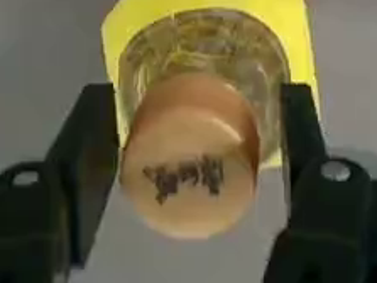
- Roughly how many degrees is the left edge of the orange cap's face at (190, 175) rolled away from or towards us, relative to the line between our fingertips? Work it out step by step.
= Normal (right, down, forward): (-0.13, 0.34, -0.93)
Line between the fingertips: (1.00, 0.01, -0.08)
Result: 3 deg away.
